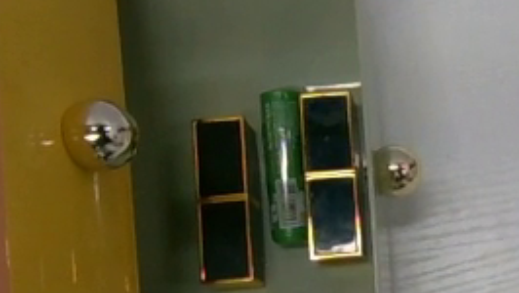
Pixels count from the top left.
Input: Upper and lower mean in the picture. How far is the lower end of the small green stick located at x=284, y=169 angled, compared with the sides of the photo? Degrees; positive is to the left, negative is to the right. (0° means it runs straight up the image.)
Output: -4
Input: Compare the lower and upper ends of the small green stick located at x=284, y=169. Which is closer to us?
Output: The lower end.
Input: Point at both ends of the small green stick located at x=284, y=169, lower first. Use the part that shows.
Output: x=290, y=247 and x=278, y=88
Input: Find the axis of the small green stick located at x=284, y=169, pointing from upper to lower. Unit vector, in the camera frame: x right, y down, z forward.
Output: [0.05, 0.98, -0.19]
